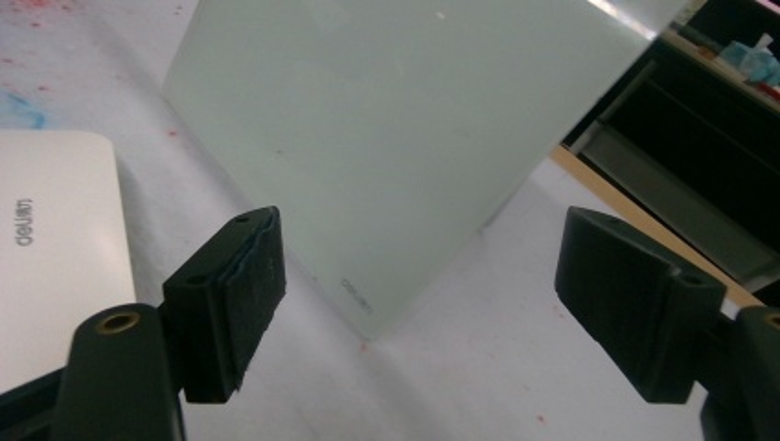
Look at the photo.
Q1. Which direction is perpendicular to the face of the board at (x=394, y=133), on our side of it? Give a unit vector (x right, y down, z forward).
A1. x=-0.46, y=0.07, z=-0.88

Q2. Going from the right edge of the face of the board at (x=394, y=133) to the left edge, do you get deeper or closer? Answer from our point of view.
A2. Deeper

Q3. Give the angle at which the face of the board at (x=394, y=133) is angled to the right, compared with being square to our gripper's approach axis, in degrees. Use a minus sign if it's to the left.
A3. -29

